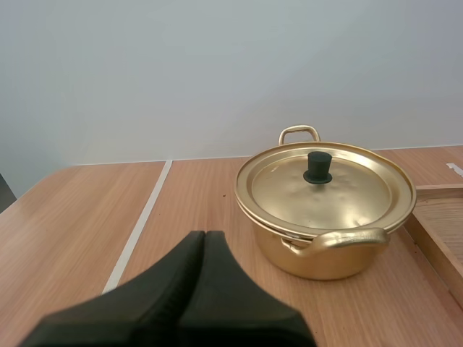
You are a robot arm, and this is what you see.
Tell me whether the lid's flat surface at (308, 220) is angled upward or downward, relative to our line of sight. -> Up
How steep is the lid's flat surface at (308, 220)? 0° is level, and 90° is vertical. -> 1°
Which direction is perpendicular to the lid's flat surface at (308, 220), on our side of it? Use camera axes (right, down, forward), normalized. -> [-0.10, -0.85, -0.51]
